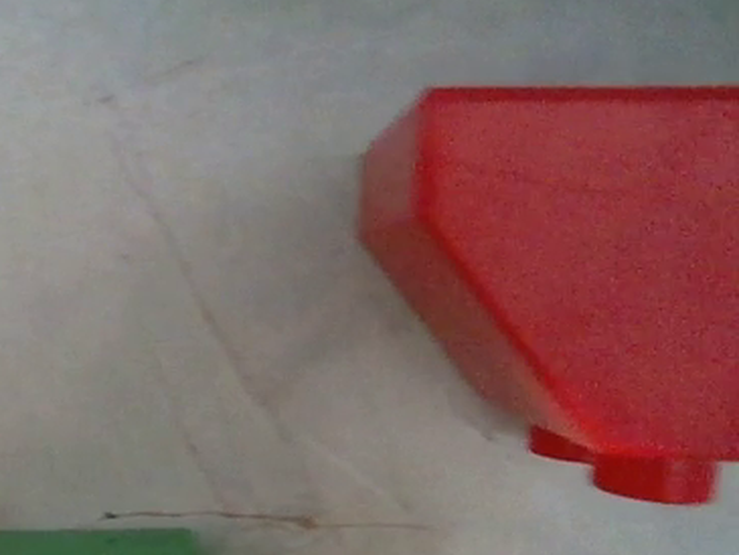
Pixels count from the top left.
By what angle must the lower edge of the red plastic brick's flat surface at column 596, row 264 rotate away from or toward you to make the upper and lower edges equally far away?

0 deg

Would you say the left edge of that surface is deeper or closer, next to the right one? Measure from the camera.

Closer

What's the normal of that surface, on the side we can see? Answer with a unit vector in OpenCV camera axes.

[0.14, 0.01, -0.99]

